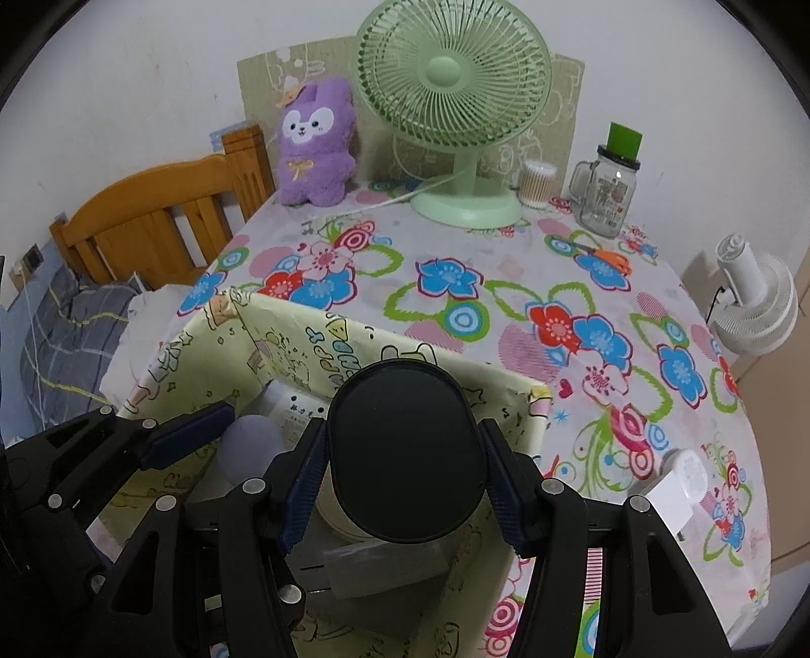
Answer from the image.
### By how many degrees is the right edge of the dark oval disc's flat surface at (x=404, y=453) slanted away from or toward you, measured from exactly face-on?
Toward me by 5°.

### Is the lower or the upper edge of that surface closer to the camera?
The lower edge.

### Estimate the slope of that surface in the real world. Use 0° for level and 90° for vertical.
4°.

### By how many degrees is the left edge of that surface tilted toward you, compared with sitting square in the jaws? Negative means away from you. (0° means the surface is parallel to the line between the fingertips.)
-6

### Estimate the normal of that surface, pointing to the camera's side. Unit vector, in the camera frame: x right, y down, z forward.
[-0.09, -0.67, -0.74]

